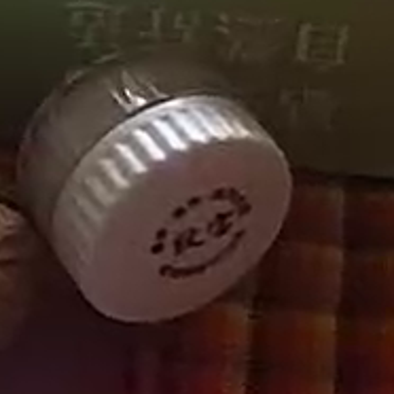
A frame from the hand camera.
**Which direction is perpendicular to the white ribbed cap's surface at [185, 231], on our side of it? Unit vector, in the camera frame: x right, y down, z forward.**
(0.49, 0.60, -0.63)

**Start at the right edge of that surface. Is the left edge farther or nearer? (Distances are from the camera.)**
Nearer

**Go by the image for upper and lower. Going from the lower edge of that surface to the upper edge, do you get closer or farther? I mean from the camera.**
Closer

